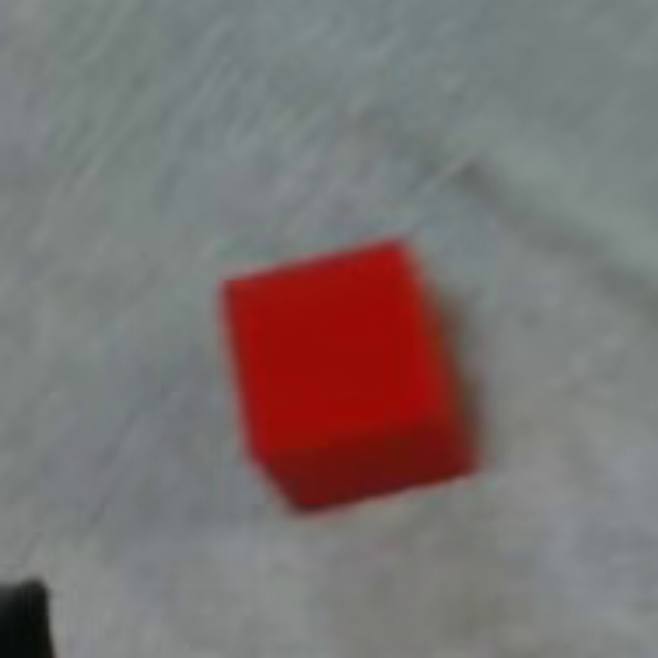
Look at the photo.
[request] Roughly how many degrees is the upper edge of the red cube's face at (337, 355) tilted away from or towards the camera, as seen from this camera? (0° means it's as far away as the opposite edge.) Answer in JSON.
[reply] {"direction": "away", "degrees": 17}
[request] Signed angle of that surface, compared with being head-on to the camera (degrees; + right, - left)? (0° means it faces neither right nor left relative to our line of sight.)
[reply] -12
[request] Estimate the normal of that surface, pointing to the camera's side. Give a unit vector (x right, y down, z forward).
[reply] (-0.21, -0.30, -0.93)
